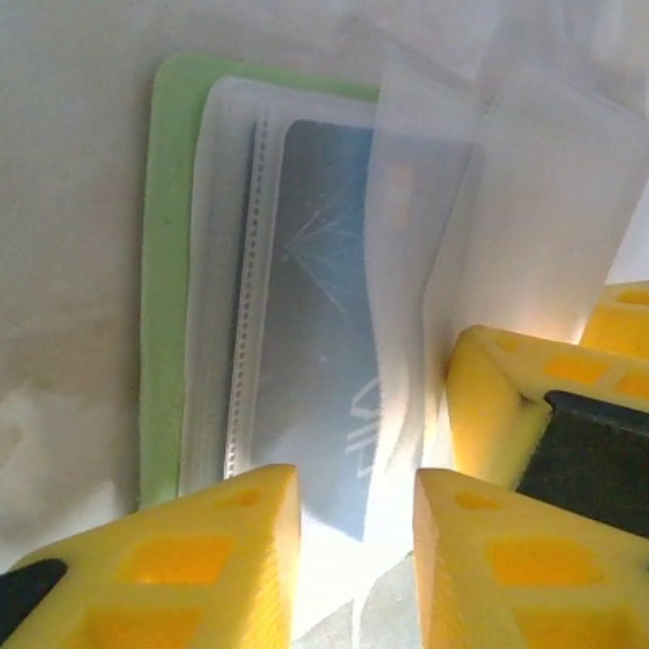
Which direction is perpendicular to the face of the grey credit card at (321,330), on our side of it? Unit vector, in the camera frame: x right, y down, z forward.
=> [0.57, 0.29, -0.77]
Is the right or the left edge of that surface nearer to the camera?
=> left
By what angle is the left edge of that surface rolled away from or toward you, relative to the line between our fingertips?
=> 38 deg toward
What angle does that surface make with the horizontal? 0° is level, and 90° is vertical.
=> 4 deg
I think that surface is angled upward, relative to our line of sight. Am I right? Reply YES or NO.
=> NO
